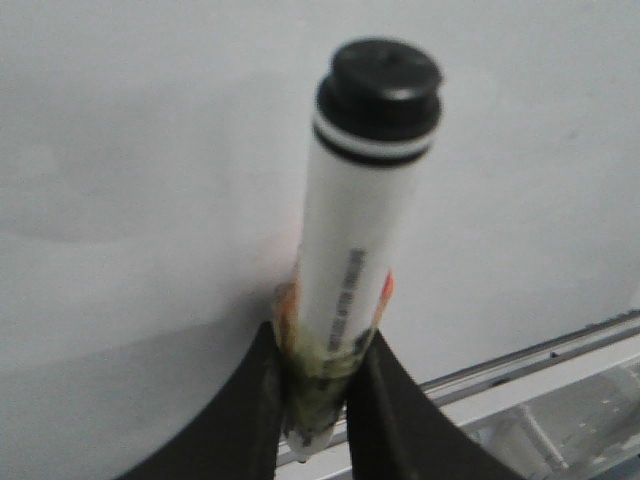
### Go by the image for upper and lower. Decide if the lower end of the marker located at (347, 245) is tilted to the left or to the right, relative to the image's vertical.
to the left

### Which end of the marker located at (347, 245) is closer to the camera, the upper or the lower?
the upper end

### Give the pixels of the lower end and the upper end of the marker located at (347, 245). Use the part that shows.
(299, 457) and (393, 40)

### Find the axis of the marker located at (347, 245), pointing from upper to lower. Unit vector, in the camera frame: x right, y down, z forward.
(-0.11, 0.66, 0.74)

